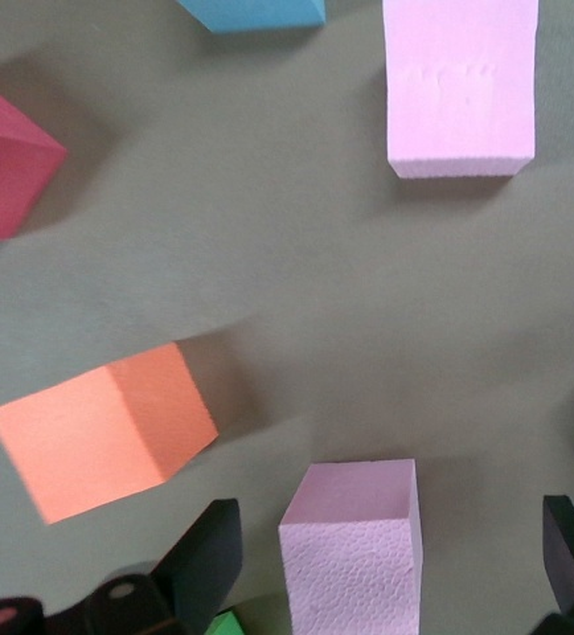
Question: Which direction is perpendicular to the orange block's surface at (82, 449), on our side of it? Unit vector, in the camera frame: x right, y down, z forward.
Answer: x=-0.27, y=0.15, z=-0.95

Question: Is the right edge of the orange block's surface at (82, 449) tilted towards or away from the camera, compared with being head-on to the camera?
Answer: Towards

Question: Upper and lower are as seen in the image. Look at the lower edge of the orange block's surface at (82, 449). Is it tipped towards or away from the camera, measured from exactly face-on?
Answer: Away

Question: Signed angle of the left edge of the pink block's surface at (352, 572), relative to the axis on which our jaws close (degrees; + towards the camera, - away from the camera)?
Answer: -3

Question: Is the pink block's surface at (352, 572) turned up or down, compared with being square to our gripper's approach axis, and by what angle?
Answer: Down by 1 degree

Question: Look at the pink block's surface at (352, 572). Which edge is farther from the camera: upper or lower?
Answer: Lower

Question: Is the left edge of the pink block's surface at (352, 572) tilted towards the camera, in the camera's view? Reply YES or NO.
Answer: NO

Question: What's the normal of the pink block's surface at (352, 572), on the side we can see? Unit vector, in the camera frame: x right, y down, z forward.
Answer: x=-0.30, y=0.13, z=-0.95

